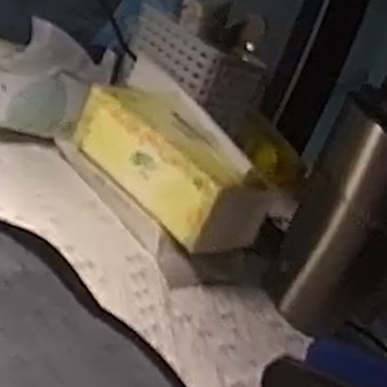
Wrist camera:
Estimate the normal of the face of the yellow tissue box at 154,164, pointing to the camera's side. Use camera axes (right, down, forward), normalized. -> [-0.54, 0.06, -0.84]
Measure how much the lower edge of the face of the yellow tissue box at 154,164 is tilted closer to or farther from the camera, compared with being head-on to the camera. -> 3 degrees farther from the camera
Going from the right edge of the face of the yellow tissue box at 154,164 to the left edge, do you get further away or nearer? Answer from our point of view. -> Further away
